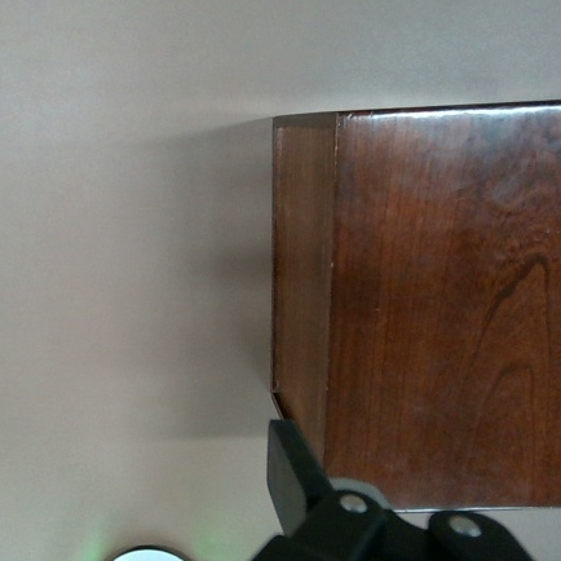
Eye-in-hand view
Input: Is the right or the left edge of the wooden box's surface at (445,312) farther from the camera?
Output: right
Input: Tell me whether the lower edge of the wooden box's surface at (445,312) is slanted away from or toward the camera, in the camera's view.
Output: away
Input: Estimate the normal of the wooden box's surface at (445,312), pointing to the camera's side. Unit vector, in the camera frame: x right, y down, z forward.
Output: [0.22, 0.29, -0.93]
